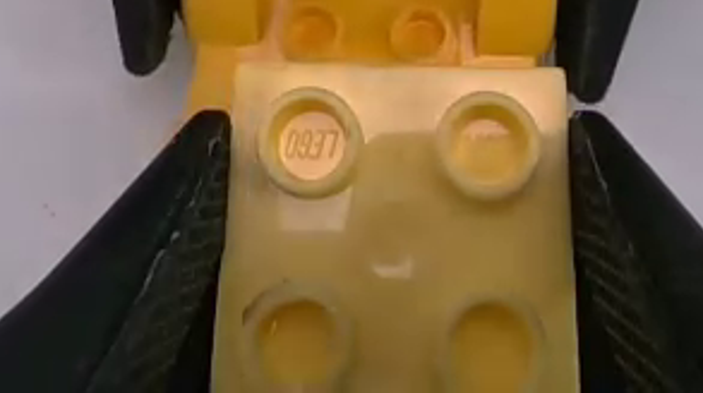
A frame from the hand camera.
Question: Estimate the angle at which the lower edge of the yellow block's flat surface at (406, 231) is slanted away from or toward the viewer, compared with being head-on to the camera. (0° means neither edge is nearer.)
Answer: Away from the viewer by 2 degrees.

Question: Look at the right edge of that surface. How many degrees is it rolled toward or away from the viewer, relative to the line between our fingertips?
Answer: Away from the viewer by 2 degrees.

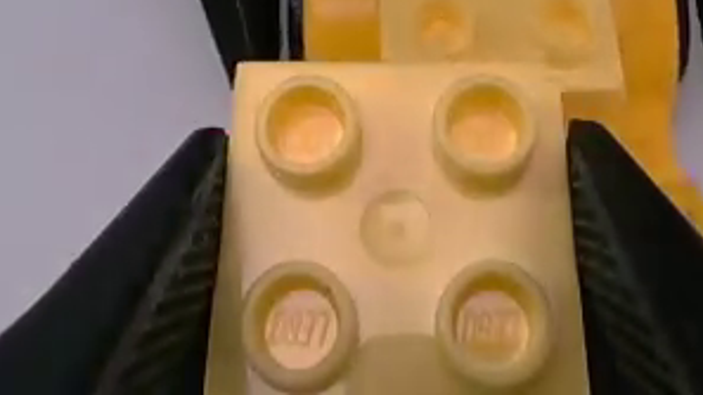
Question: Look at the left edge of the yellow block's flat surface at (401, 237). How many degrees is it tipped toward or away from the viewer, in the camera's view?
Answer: 0 degrees.

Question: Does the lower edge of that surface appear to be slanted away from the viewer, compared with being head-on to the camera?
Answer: No.

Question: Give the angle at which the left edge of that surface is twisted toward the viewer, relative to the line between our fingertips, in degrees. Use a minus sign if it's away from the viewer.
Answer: 0

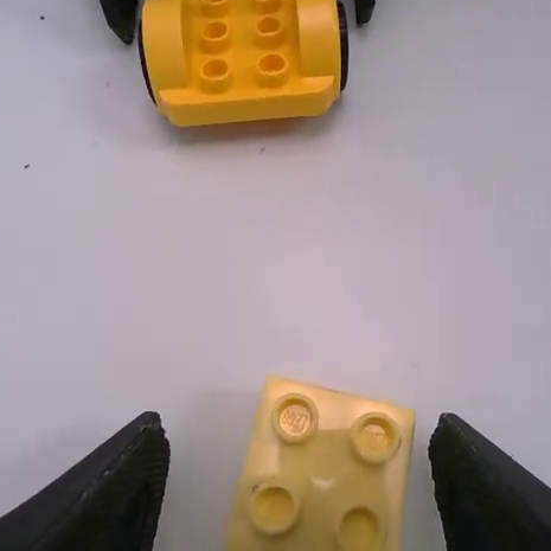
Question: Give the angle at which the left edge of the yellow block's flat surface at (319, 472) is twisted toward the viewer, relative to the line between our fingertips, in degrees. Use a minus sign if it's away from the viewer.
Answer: 0

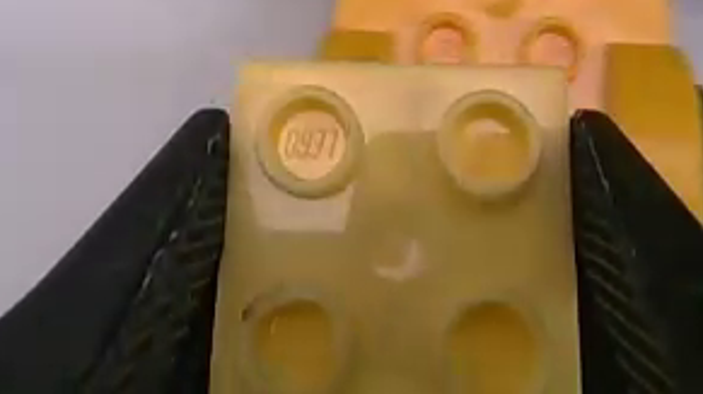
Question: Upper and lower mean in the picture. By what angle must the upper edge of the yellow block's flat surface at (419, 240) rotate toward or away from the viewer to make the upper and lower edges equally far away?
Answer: Turn it away from the viewer by 11 degrees.

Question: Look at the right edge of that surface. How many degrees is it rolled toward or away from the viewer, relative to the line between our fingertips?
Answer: 0 degrees.

